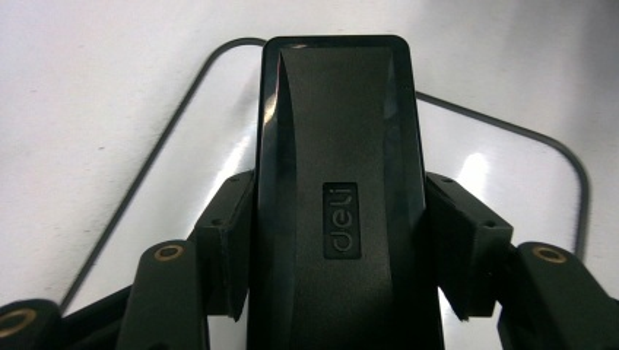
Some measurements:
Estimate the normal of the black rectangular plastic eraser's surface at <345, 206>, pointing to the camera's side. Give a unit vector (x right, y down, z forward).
x=0.00, y=-0.27, z=-0.96
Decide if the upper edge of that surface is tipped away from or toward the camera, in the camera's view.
away from the camera
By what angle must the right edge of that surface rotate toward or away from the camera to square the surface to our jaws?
0°
